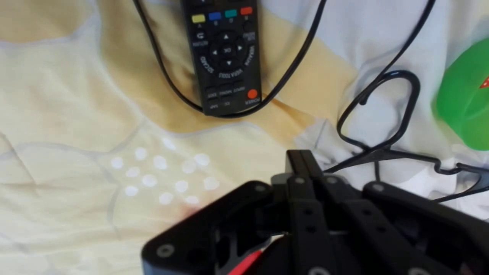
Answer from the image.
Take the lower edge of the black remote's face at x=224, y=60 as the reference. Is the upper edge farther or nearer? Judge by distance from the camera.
nearer
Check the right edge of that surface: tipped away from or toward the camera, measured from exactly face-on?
away
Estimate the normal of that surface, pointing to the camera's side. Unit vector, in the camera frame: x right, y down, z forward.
[0.21, 0.58, -0.78]
